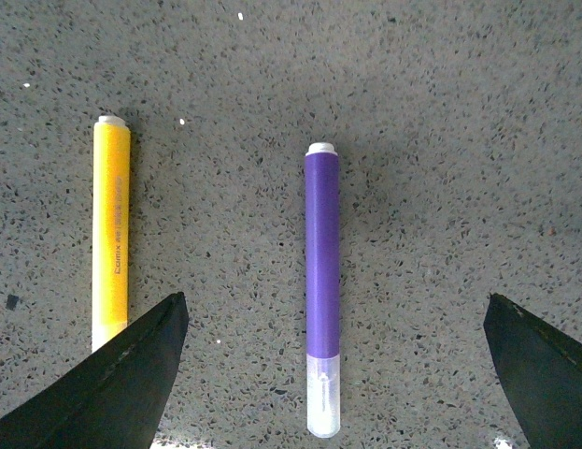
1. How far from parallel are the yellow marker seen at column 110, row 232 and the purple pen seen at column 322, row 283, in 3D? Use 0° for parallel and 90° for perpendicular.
1 deg
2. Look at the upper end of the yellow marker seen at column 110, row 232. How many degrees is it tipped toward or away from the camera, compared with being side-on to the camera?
away by 1 deg
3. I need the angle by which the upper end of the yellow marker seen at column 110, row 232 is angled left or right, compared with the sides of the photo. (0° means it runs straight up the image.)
0 deg
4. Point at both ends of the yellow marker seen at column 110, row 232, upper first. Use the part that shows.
column 111, row 115 and column 110, row 349
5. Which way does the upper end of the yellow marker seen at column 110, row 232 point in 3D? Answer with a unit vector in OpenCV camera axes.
(-0.01, -1.00, 0.04)
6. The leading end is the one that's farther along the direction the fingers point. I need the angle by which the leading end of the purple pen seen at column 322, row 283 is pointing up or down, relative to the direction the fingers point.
up by 57 deg
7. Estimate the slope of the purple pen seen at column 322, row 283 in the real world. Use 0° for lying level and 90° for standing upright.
1 deg
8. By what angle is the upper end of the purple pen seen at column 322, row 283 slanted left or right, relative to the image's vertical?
left by 1 deg
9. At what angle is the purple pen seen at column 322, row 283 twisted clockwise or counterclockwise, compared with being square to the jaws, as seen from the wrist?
counterclockwise by 2 deg
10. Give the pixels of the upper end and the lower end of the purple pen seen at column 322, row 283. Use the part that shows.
column 320, row 143 and column 324, row 437
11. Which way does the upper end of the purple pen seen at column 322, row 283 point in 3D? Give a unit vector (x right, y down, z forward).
(-0.01, -1.00, 0.06)
